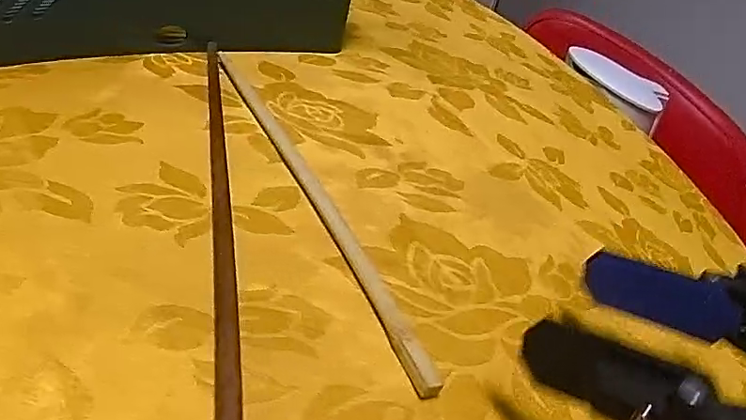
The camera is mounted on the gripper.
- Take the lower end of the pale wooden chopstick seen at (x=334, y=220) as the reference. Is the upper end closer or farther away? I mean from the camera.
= farther away
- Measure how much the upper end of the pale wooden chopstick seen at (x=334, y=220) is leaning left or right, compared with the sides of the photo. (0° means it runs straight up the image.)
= 32 degrees left
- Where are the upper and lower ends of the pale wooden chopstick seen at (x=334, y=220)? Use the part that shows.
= (x=217, y=54) and (x=432, y=398)
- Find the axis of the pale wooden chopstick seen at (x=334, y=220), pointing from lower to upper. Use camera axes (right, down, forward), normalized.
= [-0.45, -0.63, 0.64]
